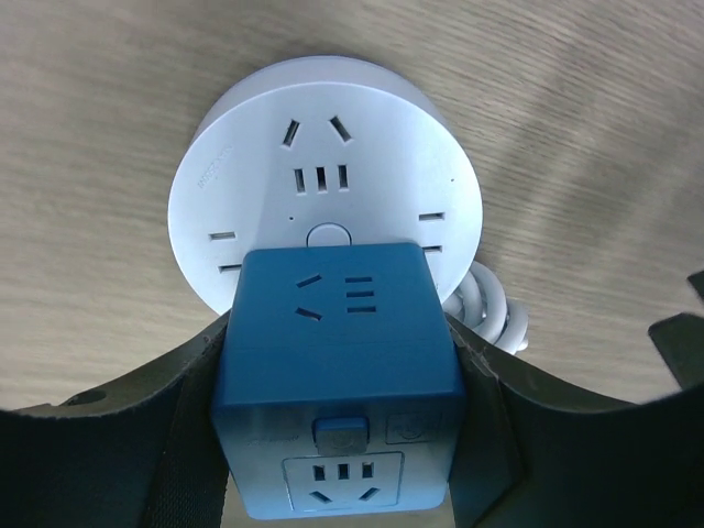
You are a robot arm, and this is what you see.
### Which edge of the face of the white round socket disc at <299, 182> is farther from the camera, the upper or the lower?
The lower edge.

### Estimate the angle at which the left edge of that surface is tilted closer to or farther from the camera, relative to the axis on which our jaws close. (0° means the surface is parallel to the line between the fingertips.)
4° closer to the camera.

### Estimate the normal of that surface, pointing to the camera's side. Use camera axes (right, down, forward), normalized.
[0.07, 0.57, -0.82]

